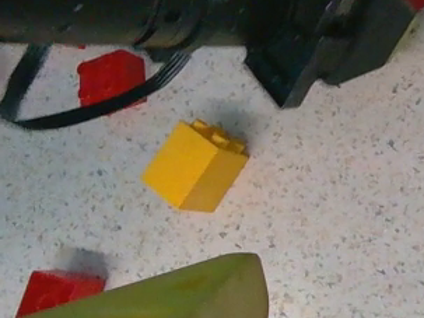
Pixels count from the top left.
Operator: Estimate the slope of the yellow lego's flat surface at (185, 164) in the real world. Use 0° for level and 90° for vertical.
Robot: 0 degrees
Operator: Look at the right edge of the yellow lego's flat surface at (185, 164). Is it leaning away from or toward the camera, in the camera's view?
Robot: toward the camera
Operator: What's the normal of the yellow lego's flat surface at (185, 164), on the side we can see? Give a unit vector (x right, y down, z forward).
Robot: [-0.56, -0.16, -0.81]
